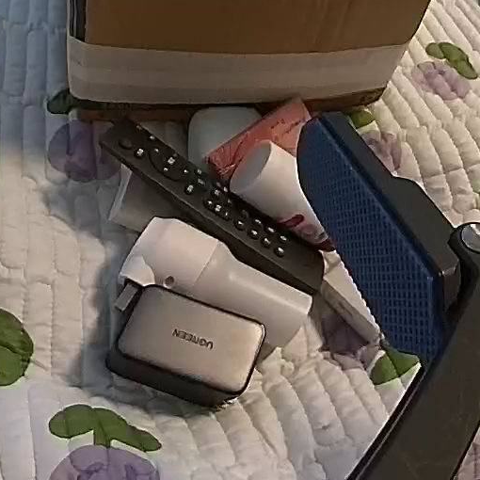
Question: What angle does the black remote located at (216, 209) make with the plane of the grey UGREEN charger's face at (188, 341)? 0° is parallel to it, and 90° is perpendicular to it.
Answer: 11°

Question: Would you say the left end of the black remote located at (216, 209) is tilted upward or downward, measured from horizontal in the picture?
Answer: up

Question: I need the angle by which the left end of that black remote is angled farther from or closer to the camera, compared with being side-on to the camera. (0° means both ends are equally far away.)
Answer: 7° closer

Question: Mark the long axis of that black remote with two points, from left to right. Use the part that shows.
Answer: (108, 128) and (325, 284)

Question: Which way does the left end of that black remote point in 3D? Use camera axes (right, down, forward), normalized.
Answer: (-0.79, -0.59, -0.18)

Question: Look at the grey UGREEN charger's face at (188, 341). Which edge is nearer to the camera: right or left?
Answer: left

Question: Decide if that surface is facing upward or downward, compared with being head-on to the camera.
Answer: up

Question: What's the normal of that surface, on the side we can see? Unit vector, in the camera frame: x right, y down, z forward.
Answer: (0.29, -0.45, -0.84)

